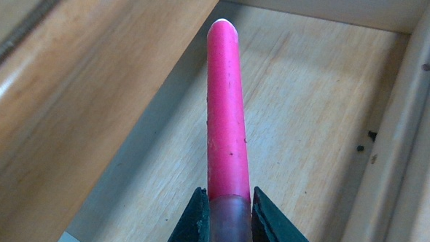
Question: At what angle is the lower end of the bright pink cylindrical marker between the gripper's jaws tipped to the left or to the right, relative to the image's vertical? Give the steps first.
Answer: Ends: lower (228,201); upper (223,19)
Result: 2° right

